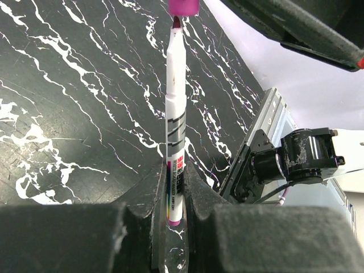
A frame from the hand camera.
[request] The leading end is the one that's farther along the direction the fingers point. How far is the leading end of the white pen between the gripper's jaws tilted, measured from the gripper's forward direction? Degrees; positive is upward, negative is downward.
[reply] 73
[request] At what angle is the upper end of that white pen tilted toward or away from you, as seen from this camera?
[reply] Toward by 37°.
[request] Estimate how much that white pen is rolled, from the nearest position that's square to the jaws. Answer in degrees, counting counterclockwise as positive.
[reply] -1
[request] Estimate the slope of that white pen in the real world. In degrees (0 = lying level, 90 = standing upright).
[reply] 40°.
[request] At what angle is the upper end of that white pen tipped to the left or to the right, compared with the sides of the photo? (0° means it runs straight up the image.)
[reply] Right by 1°.
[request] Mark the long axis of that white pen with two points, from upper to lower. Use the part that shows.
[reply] x=178, y=16 and x=174, y=225
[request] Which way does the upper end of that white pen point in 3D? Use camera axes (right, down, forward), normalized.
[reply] [0.03, -0.84, -0.54]
